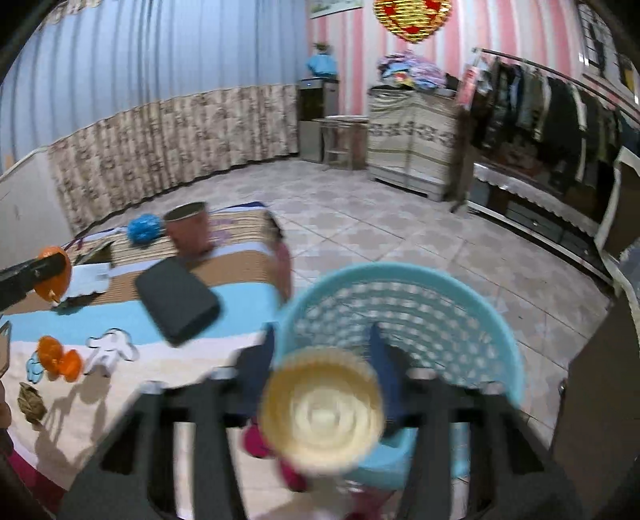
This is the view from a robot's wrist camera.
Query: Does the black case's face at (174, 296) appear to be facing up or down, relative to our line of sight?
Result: up
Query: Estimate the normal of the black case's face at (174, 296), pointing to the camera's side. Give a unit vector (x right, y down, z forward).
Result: x=-0.03, y=-0.79, z=-0.62
